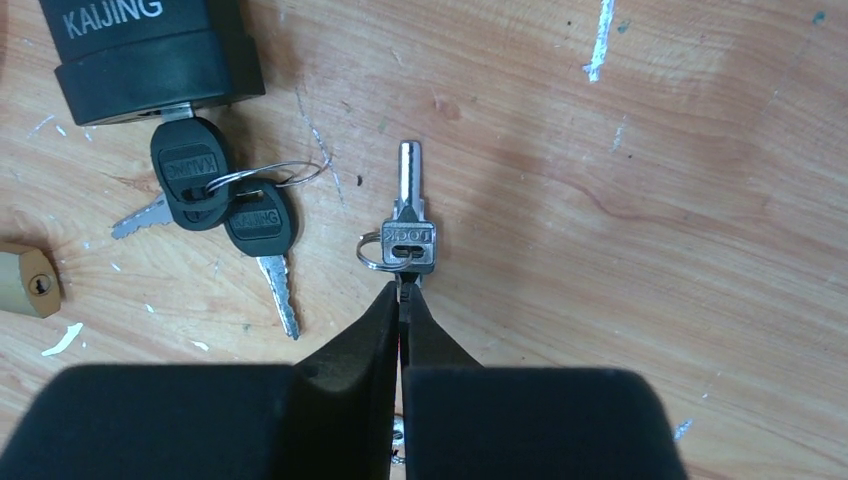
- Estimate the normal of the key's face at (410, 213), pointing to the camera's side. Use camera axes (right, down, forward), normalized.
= [-0.10, 0.25, -0.96]
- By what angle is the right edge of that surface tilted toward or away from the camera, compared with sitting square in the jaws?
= Toward by 6°
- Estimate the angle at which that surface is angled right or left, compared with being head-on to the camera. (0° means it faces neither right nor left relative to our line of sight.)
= Left by 8°
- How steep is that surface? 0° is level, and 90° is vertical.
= 8°
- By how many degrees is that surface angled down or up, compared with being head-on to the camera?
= Down by 11°
